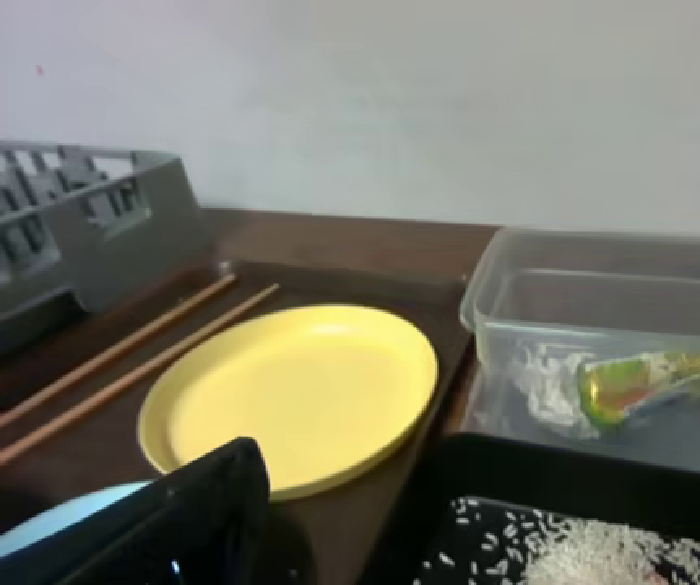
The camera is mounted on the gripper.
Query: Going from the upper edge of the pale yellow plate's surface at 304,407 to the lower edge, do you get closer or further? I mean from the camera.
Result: closer
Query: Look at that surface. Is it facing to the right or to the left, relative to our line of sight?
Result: to the left
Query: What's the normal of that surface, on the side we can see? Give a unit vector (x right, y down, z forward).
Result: [-0.15, -0.86, -0.49]
